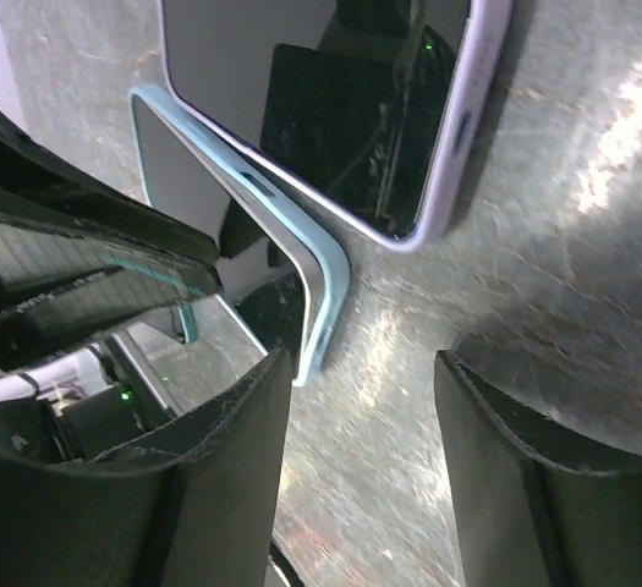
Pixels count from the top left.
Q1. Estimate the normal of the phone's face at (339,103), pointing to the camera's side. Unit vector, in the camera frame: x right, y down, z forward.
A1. [-0.78, 0.31, -0.55]

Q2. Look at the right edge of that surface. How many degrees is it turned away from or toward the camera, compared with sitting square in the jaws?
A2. 46 degrees toward the camera

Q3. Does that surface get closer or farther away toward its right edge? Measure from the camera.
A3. closer

